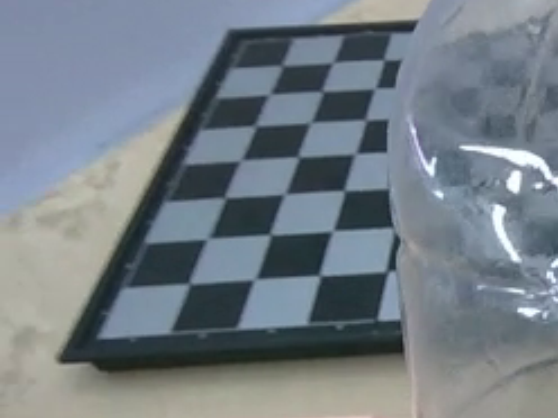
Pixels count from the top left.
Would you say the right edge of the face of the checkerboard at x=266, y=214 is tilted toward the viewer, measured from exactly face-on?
yes
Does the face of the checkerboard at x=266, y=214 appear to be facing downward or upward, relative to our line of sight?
up
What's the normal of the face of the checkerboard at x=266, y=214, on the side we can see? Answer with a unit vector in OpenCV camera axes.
[-0.33, -0.74, -0.59]
